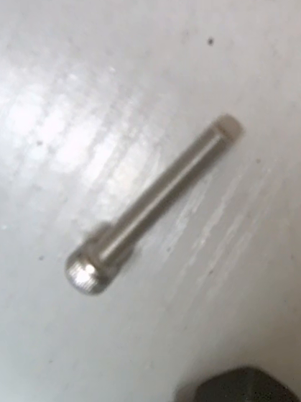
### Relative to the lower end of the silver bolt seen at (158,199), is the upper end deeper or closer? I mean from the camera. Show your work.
Ends: upper (235,120); lower (73,285)
Axis, lower to upper (right, down, forward): x=0.66, y=-0.64, z=-0.39
Result: Closer.

